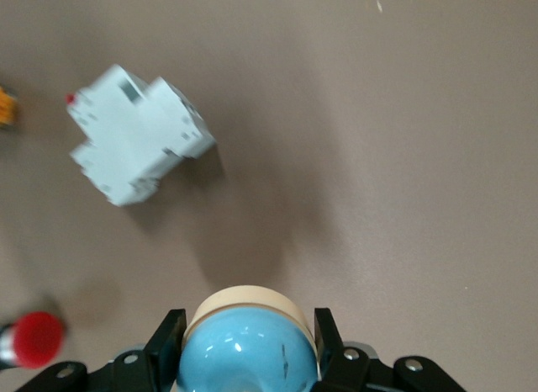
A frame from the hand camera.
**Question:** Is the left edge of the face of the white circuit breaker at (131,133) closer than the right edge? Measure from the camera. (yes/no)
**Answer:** no

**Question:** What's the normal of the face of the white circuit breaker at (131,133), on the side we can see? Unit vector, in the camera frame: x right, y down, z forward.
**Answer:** (-0.07, 0.07, -0.99)

